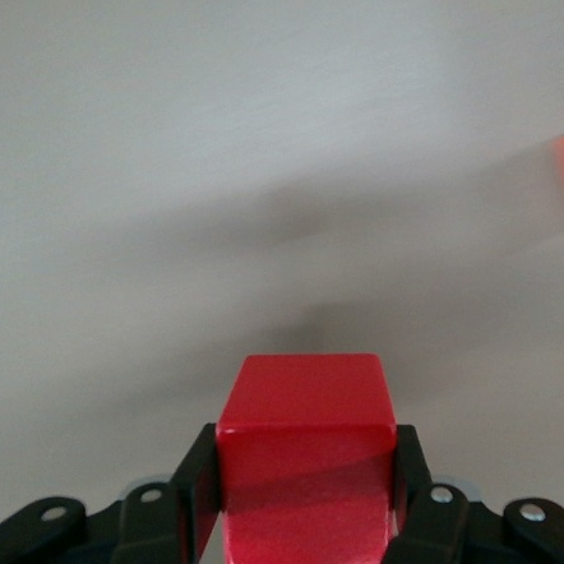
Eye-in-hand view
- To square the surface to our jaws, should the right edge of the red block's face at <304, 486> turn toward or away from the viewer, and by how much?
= 0 degrees
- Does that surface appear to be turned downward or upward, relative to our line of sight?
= downward
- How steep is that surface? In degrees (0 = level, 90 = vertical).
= 4 degrees
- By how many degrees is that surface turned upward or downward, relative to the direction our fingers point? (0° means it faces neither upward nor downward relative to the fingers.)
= downward by 4 degrees
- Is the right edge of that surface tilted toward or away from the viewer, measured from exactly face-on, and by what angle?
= toward the viewer by 4 degrees
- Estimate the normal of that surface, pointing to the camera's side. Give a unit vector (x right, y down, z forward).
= [-0.11, 0.19, -0.98]
